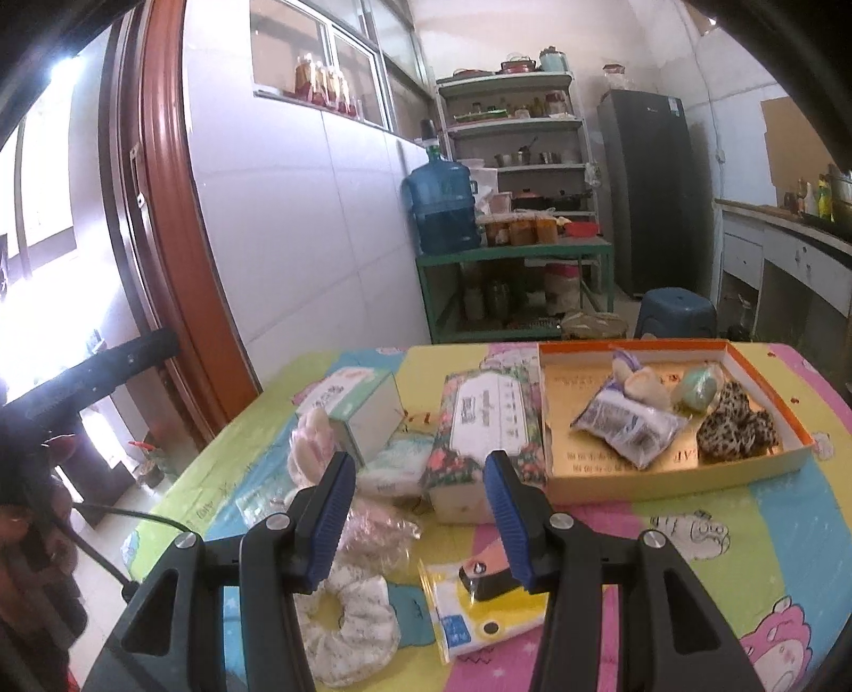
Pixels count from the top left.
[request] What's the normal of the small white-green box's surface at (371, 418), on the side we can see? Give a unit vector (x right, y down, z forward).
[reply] x=0.90, y=0.00, z=-0.44
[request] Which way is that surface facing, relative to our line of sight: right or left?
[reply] Right
